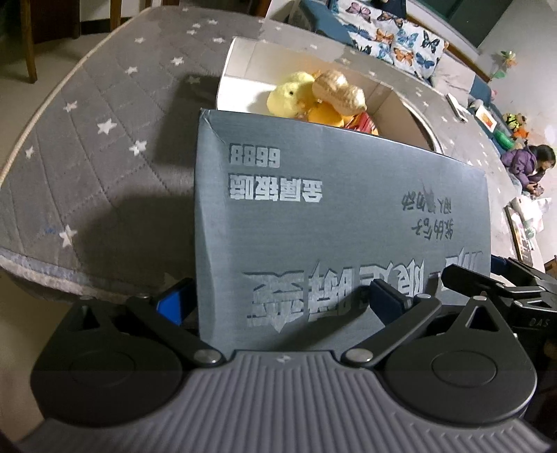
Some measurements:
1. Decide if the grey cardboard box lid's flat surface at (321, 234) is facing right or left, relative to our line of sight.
right
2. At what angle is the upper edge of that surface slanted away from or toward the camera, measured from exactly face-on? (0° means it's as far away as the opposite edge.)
0°
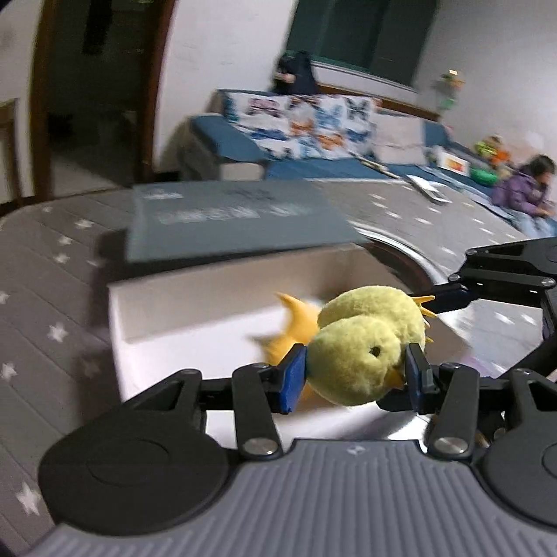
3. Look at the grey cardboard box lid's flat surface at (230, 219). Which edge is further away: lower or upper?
the upper edge
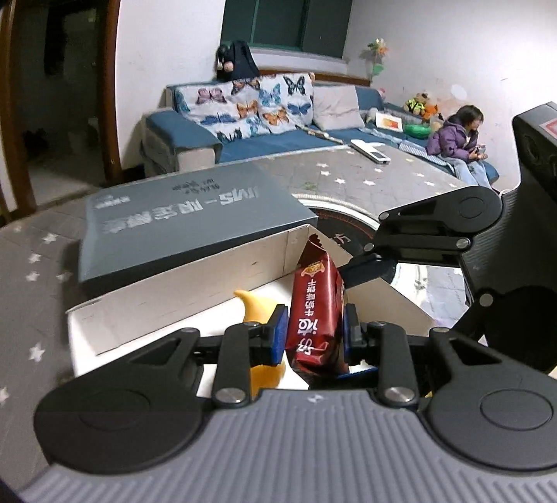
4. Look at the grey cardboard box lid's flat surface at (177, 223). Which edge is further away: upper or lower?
the upper edge
